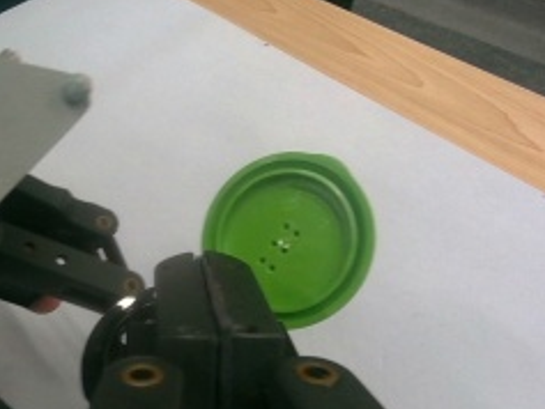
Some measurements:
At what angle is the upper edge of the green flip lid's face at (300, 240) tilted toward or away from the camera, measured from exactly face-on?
5° toward the camera
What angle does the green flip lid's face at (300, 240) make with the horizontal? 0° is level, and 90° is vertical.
44°
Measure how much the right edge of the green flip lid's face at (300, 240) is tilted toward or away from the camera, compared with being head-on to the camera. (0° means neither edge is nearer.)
7° toward the camera
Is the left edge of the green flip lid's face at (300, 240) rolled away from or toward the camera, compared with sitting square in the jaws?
Away from the camera
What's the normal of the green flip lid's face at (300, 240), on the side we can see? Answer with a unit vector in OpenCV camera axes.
(-0.18, 0.02, -0.98)
